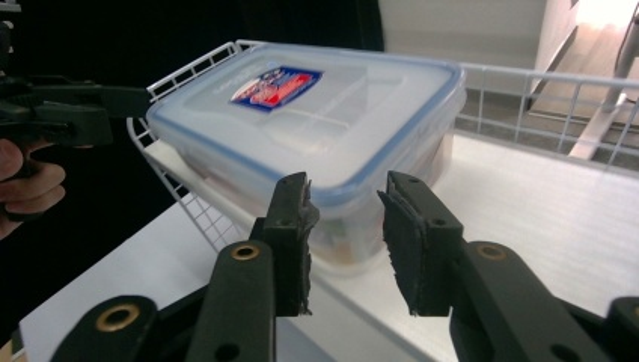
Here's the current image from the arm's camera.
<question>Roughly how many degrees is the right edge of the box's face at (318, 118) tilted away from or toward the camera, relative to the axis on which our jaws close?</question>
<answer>14° toward</answer>
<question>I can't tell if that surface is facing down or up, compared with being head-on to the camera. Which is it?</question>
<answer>up</answer>
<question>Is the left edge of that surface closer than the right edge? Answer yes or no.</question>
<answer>no</answer>
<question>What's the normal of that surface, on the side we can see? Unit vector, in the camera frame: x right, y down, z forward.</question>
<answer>x=-0.23, y=-0.70, z=-0.67</answer>
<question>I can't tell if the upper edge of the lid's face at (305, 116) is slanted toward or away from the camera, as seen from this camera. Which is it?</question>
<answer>away</answer>
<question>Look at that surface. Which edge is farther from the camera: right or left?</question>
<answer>left</answer>
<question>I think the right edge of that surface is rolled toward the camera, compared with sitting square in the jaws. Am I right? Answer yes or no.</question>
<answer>yes</answer>
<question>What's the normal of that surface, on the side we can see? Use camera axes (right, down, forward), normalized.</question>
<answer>x=-0.23, y=-0.70, z=-0.67</answer>
